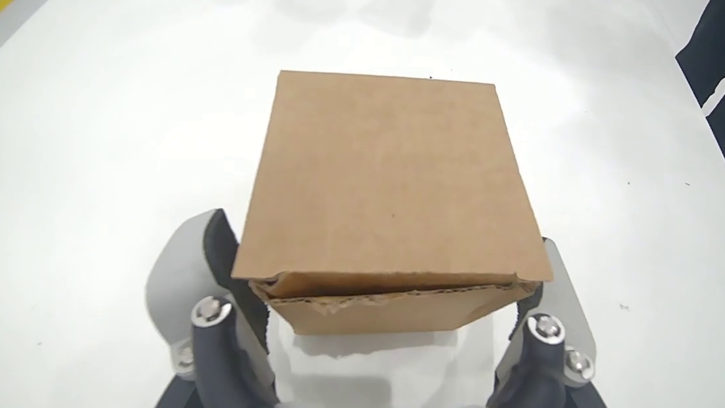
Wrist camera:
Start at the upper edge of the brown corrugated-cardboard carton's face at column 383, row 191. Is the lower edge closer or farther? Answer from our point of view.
Closer

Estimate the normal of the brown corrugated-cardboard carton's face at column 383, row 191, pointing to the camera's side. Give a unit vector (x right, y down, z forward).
(0.02, -0.54, -0.84)

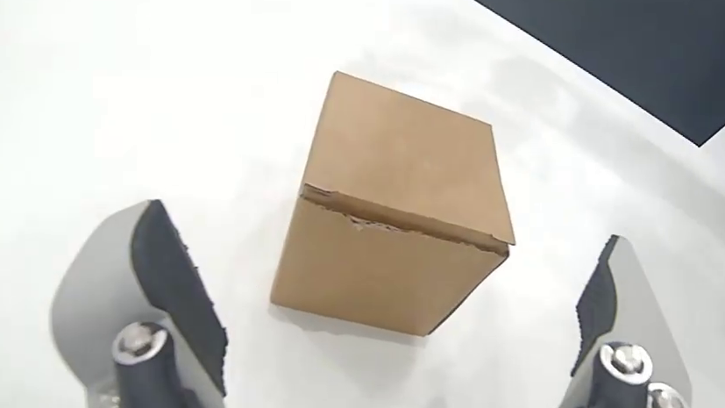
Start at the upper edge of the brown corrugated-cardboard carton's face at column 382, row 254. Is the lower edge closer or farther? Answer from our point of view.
Farther

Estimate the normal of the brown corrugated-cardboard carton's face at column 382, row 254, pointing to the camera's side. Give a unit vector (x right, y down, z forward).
(-0.10, 0.73, -0.68)

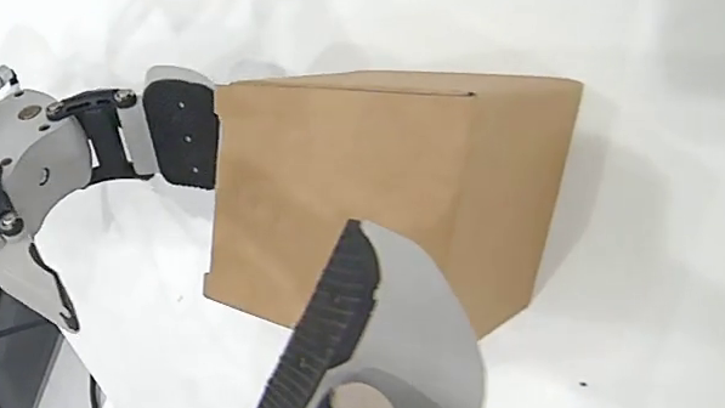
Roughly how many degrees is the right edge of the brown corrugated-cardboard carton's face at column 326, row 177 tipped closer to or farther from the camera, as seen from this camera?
Closer by 28°

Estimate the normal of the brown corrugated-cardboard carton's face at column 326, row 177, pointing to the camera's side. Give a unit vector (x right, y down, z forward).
(-0.42, 0.16, -0.89)

